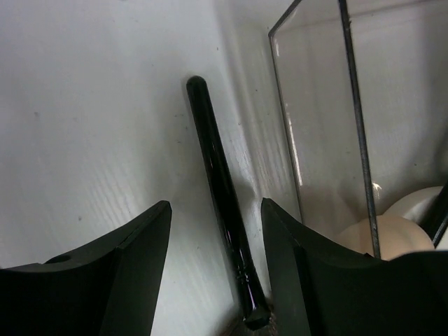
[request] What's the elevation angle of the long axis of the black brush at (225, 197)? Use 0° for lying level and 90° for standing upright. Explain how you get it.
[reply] Ends: upper (192, 76); lower (260, 329)
Axis, lower to upper (right, down, forward): (-0.25, -0.96, -0.16)
Up: (0.12, 0.17, -0.98)
Result: 2 degrees
